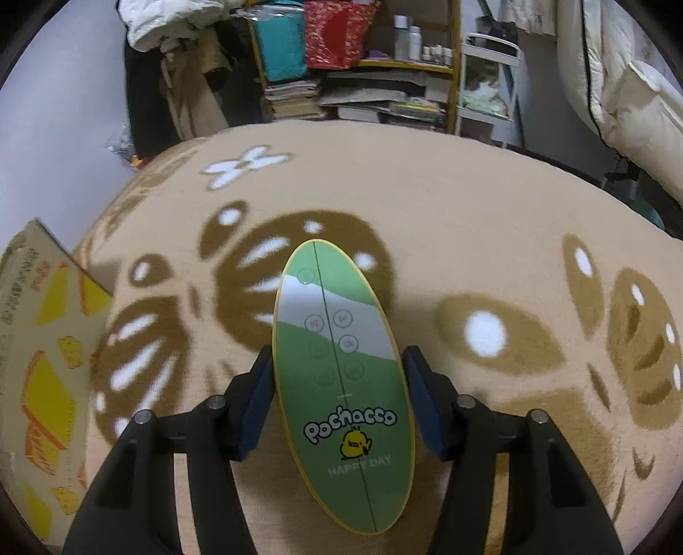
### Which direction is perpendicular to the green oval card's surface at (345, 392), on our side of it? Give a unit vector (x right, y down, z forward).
x=0.03, y=-0.50, z=-0.86

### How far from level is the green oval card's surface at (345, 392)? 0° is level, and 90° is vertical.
8°

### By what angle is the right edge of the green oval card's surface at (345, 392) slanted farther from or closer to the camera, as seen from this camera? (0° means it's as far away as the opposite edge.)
3° farther

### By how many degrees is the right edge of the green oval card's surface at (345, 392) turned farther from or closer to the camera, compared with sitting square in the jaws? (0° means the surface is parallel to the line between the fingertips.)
2° farther

